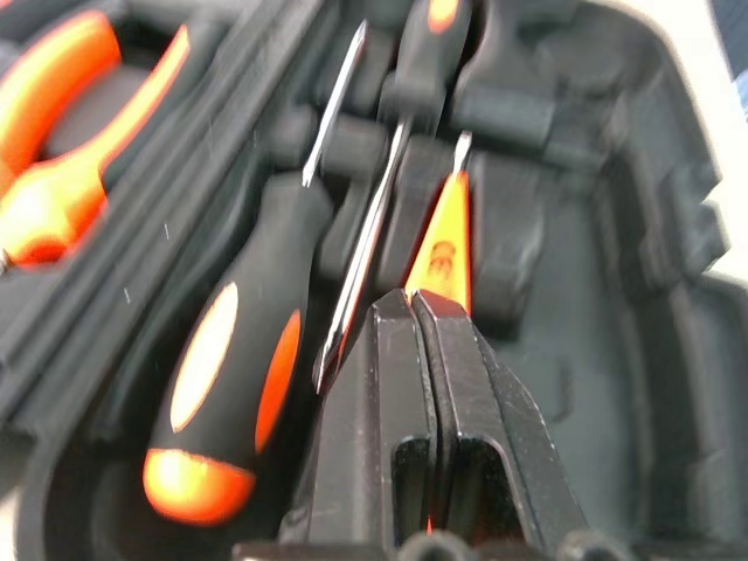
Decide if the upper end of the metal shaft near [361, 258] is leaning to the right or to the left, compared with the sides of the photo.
Right.
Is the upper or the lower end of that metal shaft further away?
Upper.
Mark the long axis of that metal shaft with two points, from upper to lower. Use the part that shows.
[407, 120] and [318, 393]
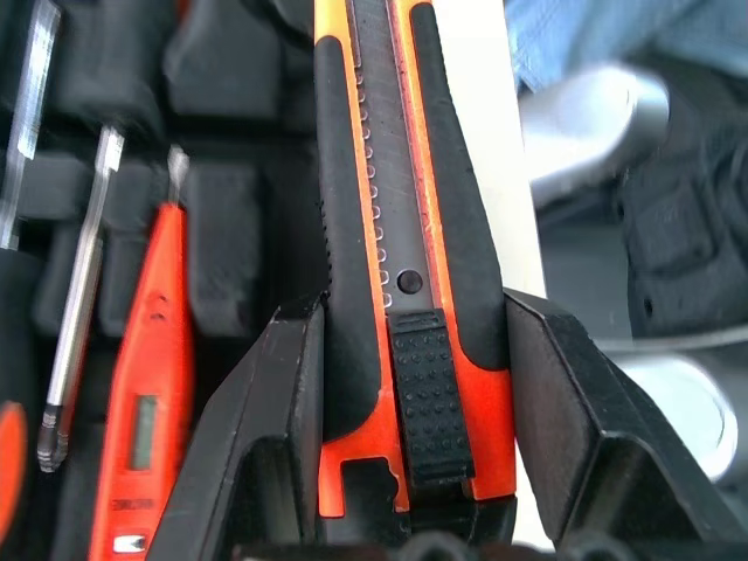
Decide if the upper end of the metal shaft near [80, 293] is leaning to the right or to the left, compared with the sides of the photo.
Right.
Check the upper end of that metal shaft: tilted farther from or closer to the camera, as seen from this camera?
Farther.
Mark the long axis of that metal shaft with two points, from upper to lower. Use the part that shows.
[112, 127] and [47, 471]
